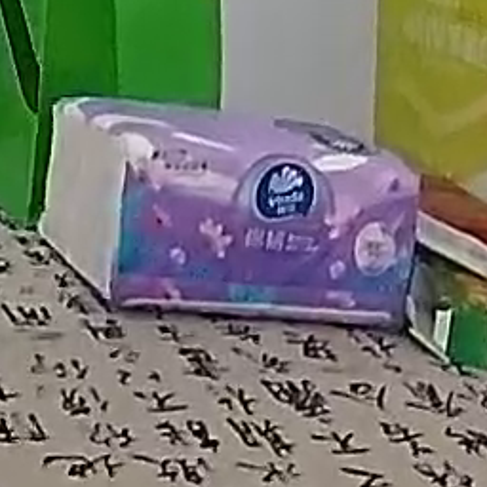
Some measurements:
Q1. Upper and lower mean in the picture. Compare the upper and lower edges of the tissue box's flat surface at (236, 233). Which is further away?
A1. The lower edge.

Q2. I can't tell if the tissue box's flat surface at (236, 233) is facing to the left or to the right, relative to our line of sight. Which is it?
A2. To the right.

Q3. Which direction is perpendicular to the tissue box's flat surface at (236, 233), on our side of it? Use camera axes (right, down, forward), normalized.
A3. [0.39, 0.24, -0.89]

